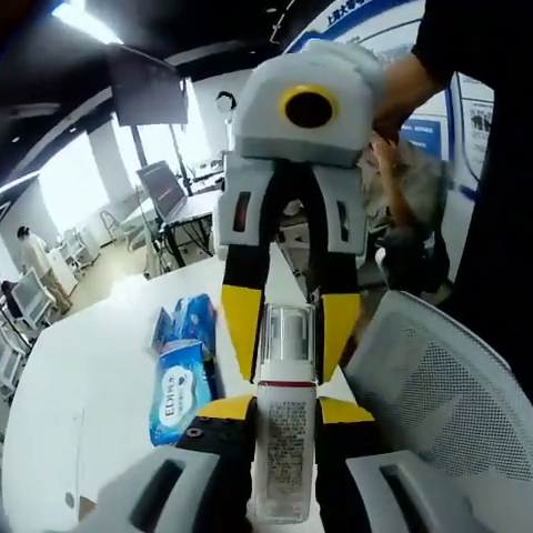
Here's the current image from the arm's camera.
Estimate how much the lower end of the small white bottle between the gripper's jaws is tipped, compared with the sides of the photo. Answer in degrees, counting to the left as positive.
0

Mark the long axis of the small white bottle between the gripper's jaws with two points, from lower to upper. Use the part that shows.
(285, 523) and (285, 304)

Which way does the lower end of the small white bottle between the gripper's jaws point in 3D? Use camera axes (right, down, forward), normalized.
[-0.05, 0.78, -0.62]

